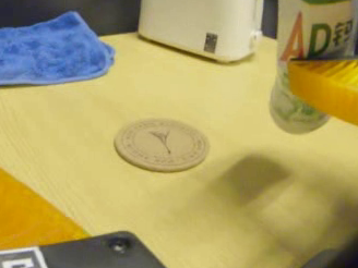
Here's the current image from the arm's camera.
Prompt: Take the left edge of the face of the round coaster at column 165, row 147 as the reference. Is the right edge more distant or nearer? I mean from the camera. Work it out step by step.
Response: Normal (right, down, forward): x=0.19, y=-0.84, z=-0.51
Result: more distant

